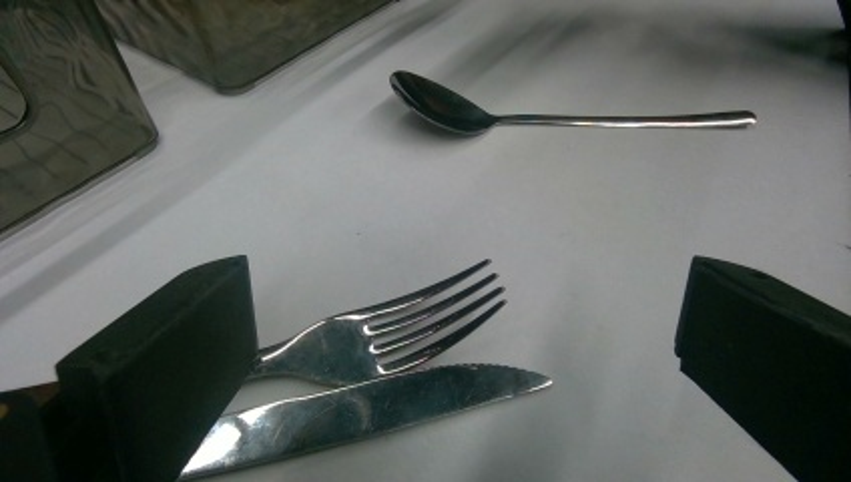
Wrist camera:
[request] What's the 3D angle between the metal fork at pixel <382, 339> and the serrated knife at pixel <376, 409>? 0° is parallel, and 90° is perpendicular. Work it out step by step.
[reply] Ends: left <246, 372>; right <508, 309>
Axis, right to left (right, down, forward): (-0.95, 0.17, -0.28)
Other ends: right <547, 369>; left <180, 454>
Other axis, left to right: (0.96, -0.15, 0.22)
Result: 4°
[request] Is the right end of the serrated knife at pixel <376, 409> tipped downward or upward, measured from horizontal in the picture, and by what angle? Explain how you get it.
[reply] Ends: right <547, 369>; left <180, 454>
Result: 13° up
